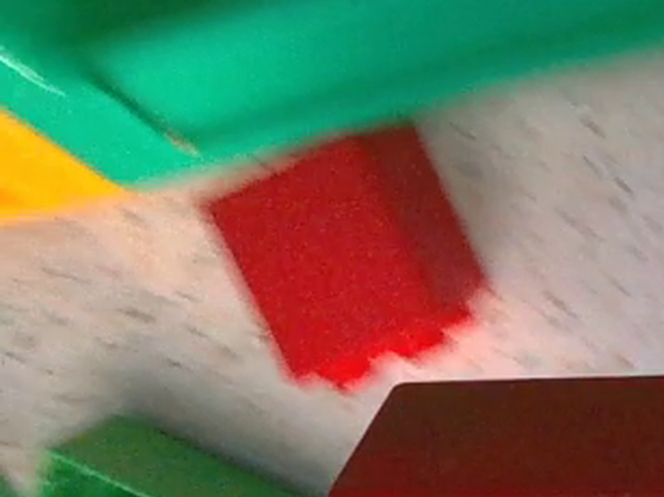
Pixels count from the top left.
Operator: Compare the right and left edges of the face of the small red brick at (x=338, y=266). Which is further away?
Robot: The left edge
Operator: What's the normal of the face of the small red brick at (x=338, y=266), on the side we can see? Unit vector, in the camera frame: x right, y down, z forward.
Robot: (-0.44, 0.19, -0.88)
